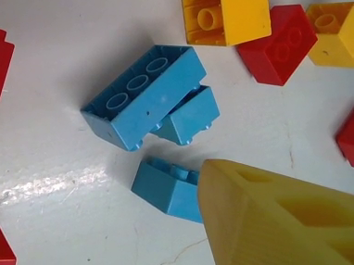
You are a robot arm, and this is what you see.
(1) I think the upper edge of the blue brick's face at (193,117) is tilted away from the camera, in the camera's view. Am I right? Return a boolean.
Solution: false
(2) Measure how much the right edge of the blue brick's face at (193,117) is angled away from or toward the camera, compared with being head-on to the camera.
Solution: 45 deg away
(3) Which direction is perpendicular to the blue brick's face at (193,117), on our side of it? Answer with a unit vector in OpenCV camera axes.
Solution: [0.67, 0.23, -0.71]
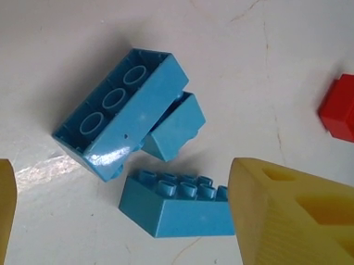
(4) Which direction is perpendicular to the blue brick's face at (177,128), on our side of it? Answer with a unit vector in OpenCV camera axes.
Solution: [0.67, 0.26, -0.69]
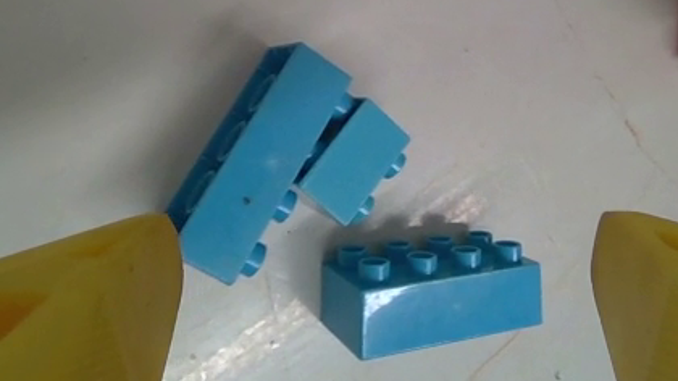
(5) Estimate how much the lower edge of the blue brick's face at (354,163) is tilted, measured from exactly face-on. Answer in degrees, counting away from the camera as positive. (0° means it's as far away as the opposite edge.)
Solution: 7
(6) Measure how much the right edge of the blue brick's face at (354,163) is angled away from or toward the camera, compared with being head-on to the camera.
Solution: 24 deg away
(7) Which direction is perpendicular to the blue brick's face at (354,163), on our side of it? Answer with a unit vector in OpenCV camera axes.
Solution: [0.38, 0.15, -0.91]
